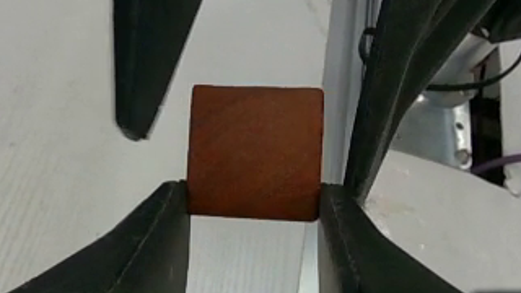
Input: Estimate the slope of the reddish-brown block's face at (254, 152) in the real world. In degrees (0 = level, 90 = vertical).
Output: 34 deg
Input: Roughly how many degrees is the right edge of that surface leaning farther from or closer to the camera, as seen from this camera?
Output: closer to the camera by 5 deg
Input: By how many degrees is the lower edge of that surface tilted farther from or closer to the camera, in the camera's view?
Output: closer to the camera by 2 deg
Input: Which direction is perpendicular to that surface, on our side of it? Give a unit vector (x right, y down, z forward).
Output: (-0.07, -0.05, -1.00)
